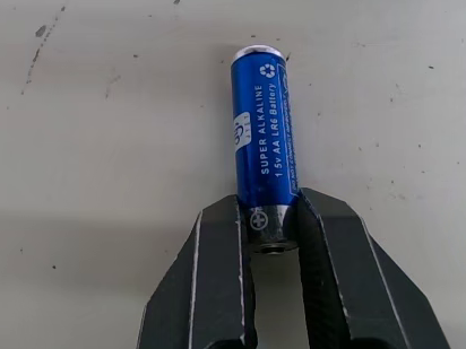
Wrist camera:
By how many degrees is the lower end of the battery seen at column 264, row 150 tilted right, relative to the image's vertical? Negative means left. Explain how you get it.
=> Ends: lower column 270, row 252; upper column 257, row 45
Result: 3
